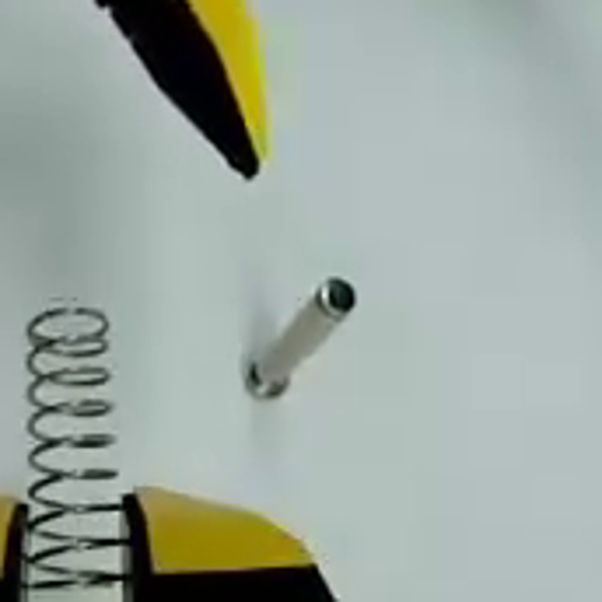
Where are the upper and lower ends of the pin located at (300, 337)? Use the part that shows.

(350, 283) and (249, 390)

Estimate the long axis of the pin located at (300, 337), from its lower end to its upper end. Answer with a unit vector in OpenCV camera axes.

(0.40, -0.47, -0.78)

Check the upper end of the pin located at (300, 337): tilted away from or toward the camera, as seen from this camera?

toward

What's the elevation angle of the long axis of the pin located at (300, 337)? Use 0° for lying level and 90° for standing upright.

89 degrees

